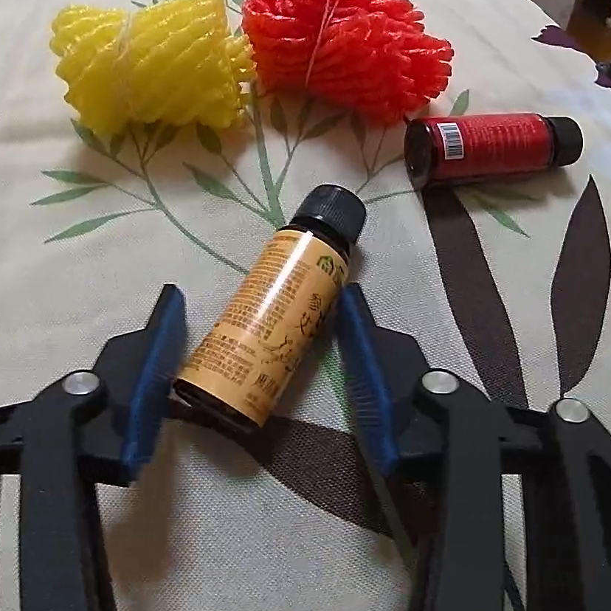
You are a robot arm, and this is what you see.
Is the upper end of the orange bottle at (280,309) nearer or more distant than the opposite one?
more distant
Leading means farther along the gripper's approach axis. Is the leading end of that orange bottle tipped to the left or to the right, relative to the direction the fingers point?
to the right
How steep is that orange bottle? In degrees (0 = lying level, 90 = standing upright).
3 degrees
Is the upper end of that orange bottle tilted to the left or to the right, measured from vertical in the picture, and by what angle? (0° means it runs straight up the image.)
31 degrees to the right
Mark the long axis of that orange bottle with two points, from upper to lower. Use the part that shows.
(348,190) and (209,424)
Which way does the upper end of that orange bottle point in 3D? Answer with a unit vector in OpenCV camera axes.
[0.43, -0.79, 0.43]
